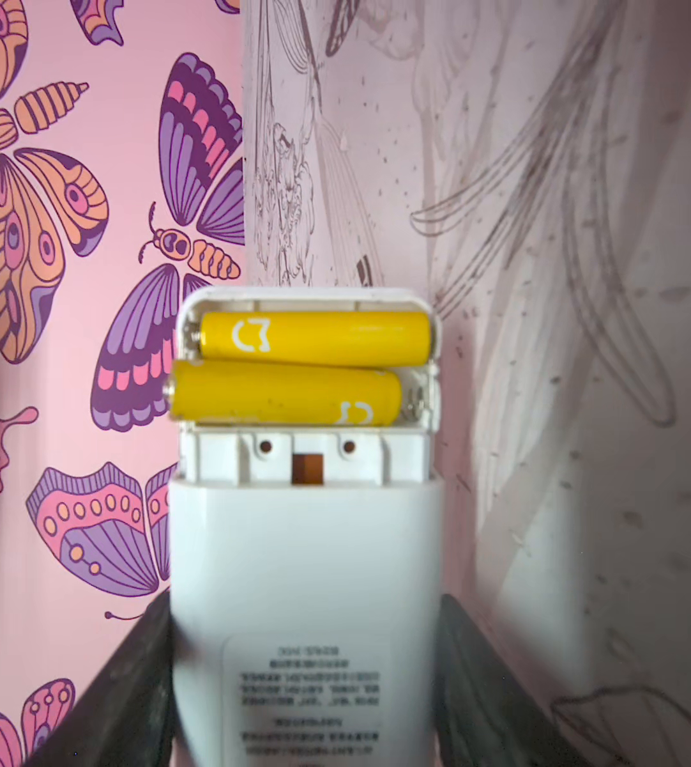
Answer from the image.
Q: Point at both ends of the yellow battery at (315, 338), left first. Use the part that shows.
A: (198, 332) and (432, 344)
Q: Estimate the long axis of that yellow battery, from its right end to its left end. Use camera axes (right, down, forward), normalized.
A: x=-0.99, y=-0.04, z=-0.12
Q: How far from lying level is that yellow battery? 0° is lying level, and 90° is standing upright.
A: 75°
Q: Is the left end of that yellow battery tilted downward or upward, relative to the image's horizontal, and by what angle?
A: 3° up
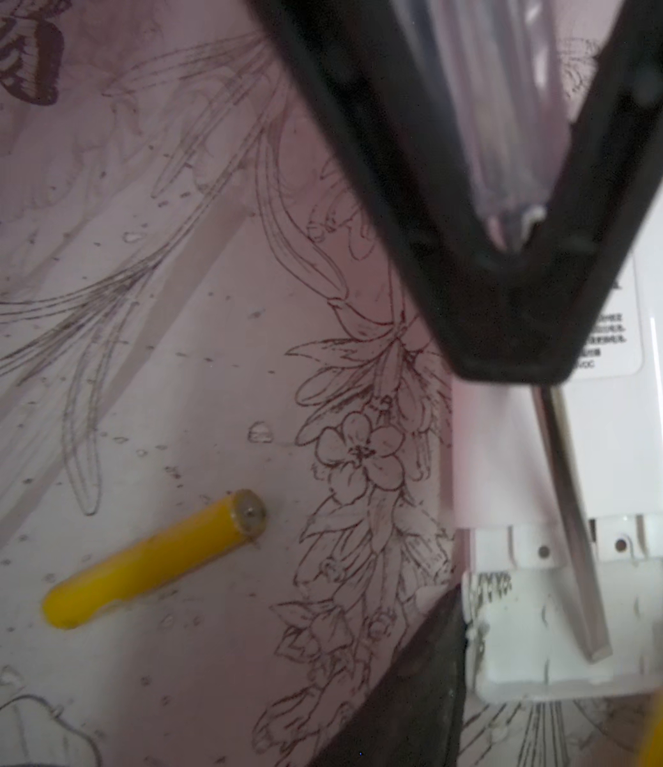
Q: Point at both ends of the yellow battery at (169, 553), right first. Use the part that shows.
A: (263, 504) and (44, 617)
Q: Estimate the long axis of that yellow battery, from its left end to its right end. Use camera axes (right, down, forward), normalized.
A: x=0.81, y=-0.44, z=-0.39
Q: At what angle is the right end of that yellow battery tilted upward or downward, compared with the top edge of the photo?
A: 27° up
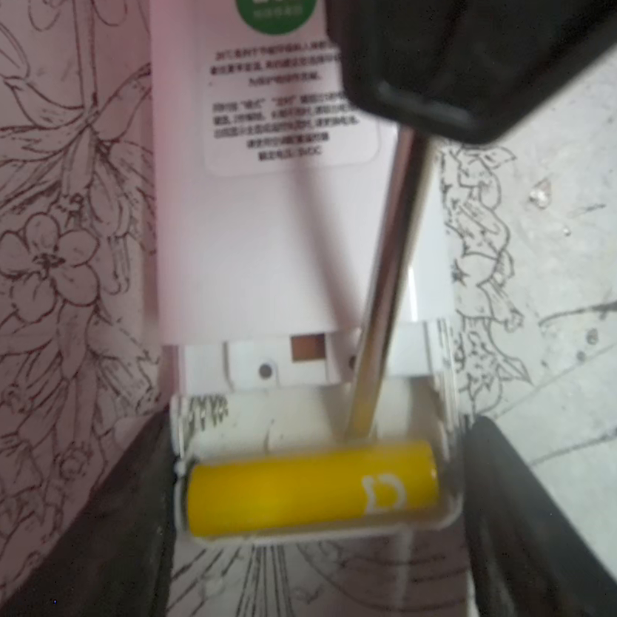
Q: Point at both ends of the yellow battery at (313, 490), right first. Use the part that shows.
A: (437, 474) and (185, 505)
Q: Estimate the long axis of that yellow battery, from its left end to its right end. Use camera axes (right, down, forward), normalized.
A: x=0.99, y=-0.11, z=-0.05
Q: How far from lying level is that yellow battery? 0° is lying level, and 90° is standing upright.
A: 1°
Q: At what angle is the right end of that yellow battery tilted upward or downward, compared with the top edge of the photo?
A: 7° up
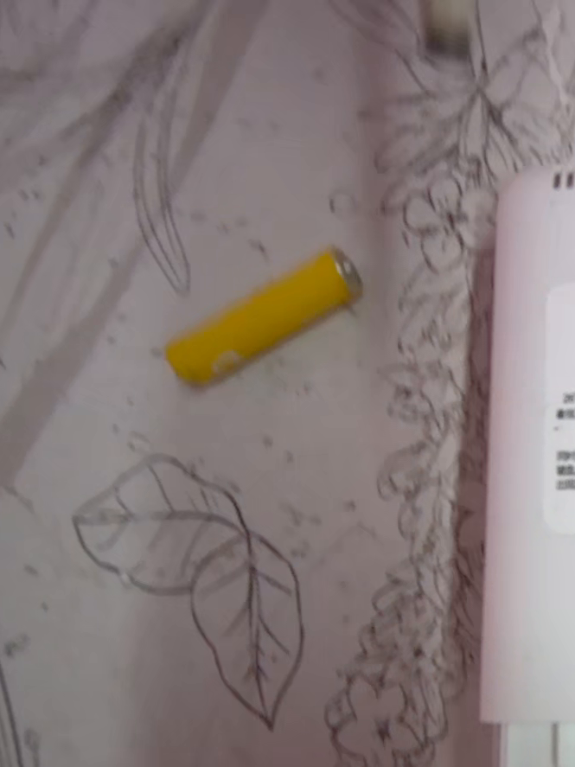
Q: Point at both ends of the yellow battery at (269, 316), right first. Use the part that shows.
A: (354, 266) and (176, 372)
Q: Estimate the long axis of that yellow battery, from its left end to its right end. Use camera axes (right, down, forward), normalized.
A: x=0.76, y=-0.51, z=-0.41
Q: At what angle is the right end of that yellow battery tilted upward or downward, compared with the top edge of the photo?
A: 31° up
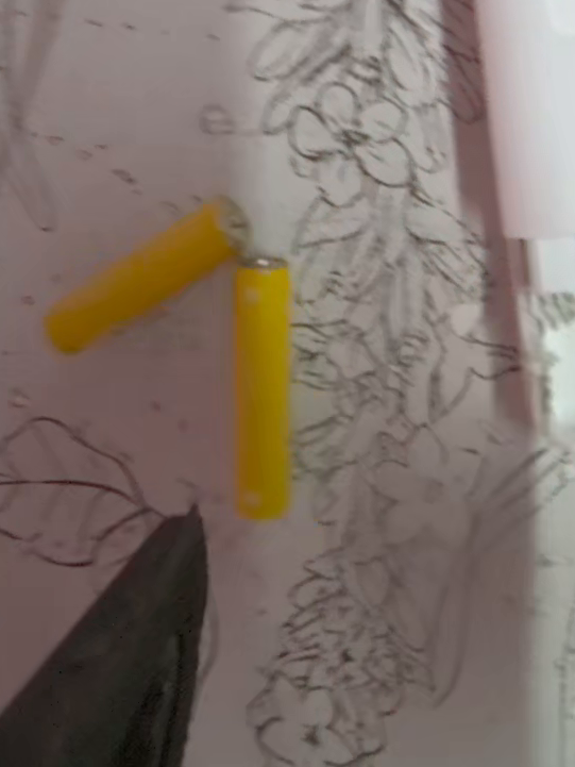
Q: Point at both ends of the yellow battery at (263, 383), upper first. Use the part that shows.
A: (263, 258) and (262, 519)
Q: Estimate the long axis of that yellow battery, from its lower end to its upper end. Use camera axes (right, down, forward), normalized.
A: x=-0.02, y=-0.94, z=-0.33
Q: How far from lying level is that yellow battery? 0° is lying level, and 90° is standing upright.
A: 1°
